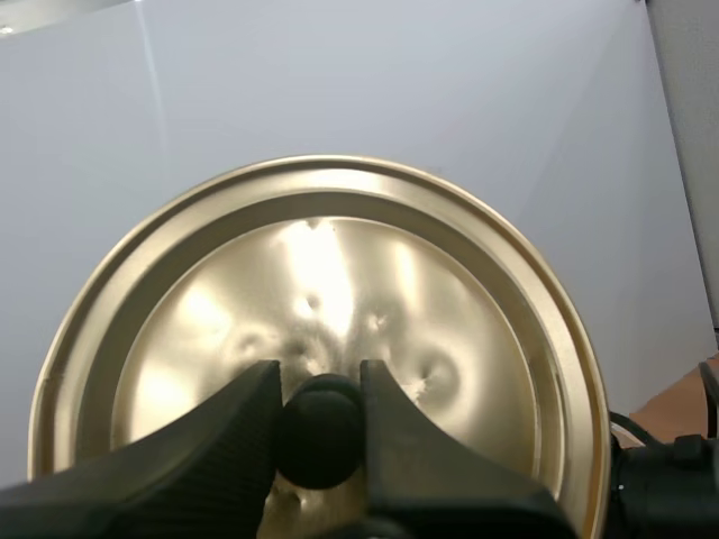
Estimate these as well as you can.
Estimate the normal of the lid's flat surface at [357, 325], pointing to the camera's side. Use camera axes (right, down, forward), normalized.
(0.00, -0.16, -0.99)
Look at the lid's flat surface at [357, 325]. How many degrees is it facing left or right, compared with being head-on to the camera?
0°
